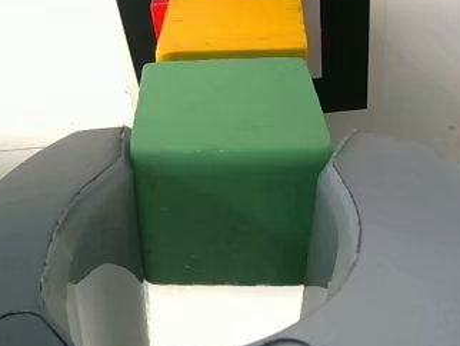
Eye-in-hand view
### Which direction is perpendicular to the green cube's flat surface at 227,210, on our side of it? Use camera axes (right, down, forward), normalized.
[0.00, 0.49, -0.87]

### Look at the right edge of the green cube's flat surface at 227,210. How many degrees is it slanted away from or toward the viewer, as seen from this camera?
0°

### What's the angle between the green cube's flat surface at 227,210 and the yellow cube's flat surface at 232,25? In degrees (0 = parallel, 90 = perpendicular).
83°

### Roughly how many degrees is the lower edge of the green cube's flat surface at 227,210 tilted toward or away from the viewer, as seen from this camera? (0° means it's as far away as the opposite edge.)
away from the viewer by 33°

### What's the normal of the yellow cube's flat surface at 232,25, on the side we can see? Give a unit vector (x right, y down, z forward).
[-0.01, -0.81, -0.59]

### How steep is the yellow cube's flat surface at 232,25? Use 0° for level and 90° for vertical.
87°

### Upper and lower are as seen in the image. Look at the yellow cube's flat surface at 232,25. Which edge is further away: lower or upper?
the upper edge

